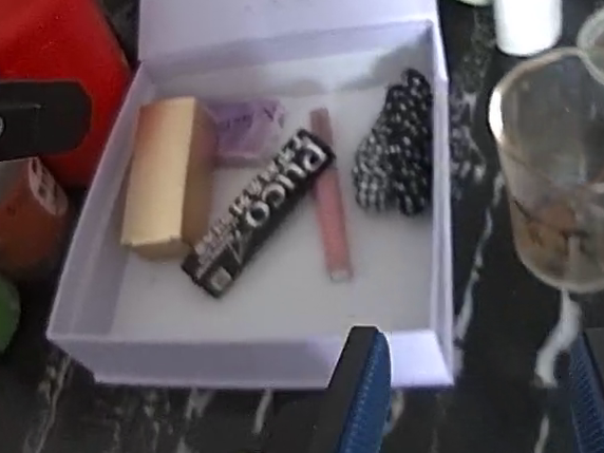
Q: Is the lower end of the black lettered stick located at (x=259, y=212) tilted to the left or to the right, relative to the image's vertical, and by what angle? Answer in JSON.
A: {"direction": "left", "degrees": 40}
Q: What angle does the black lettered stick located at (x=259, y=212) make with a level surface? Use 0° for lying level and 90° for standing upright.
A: 7°.
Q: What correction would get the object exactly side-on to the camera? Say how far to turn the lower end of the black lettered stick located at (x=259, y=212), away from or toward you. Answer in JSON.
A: {"turn": "away", "degrees": 6}
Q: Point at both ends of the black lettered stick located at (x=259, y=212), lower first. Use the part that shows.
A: (x=198, y=286) and (x=322, y=138)
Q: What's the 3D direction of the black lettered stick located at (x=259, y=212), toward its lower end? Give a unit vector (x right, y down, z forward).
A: [-0.64, 0.76, -0.13]
